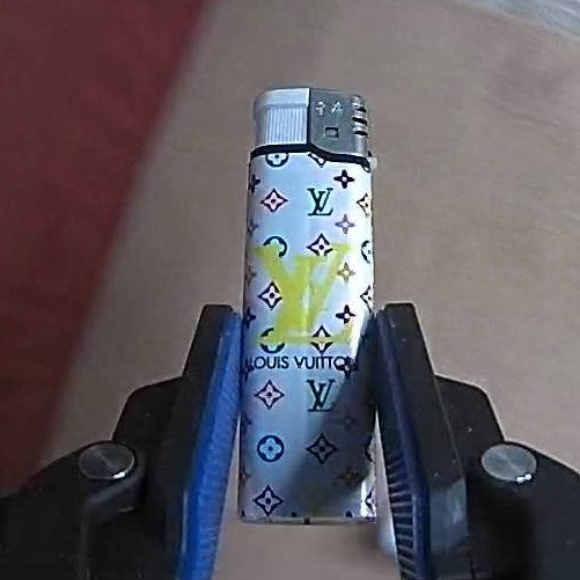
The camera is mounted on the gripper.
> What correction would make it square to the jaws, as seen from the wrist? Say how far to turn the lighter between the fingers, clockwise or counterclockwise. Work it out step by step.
Ends: upper (315, 88); lower (297, 523)
Axis, lower to upper (right, down, forward): x=0.05, y=-0.99, z=0.12
Fingers: x=0.02, y=-0.45, z=0.89
Result: Turn it counterclockwise by 3 degrees.
